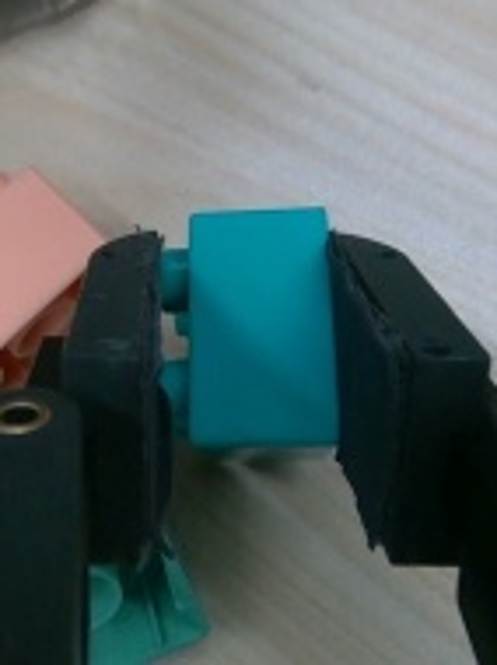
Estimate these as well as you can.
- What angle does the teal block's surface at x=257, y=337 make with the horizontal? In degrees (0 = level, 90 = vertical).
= 9°.
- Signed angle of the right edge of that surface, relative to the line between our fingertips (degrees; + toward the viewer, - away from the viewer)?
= 4
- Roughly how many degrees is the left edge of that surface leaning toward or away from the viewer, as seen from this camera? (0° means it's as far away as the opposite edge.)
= Toward the viewer by 2°.
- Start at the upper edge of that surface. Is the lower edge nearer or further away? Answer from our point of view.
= Nearer.
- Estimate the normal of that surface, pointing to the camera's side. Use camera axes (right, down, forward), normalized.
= x=0.03, y=-0.36, z=-0.93
